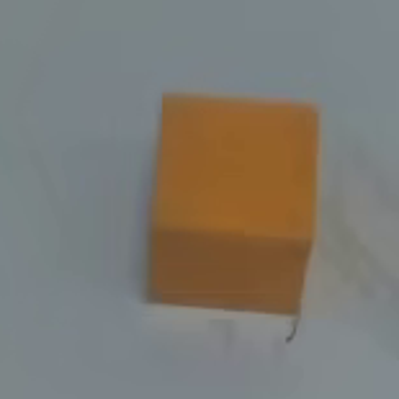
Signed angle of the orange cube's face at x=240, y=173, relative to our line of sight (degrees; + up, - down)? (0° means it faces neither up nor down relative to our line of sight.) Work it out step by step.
Normal (right, down, forward): (0.04, -0.49, -0.87)
Result: 31
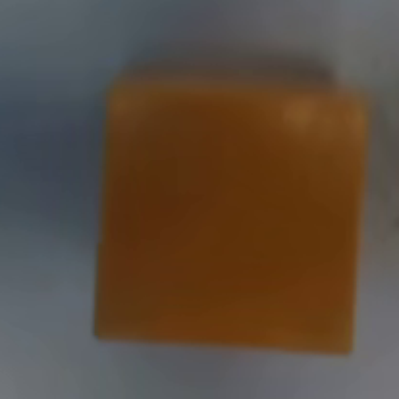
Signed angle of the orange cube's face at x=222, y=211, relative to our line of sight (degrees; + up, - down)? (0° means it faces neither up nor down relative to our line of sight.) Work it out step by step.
Normal (right, down, forward): (-0.05, 0.15, -0.99)
Result: -9
